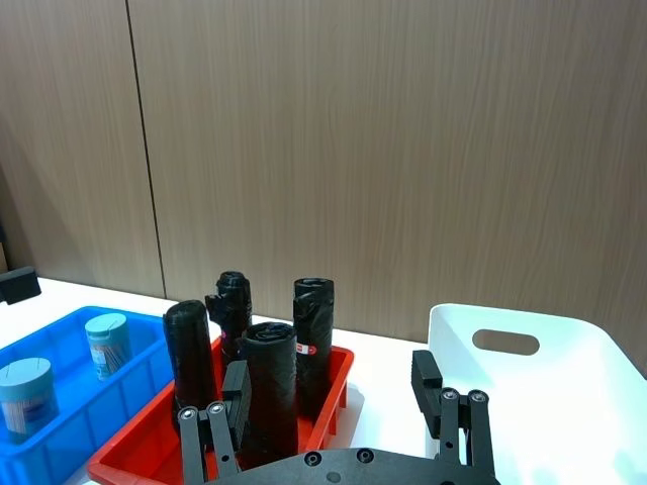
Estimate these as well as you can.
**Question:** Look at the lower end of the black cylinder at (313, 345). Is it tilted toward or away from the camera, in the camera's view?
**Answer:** away

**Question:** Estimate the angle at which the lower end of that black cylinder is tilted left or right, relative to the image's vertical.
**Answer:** 1 deg left

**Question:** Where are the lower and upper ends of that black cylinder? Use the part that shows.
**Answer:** (312, 418) and (315, 278)

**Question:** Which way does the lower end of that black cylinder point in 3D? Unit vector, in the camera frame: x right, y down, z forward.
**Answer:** (-0.02, 0.98, 0.21)

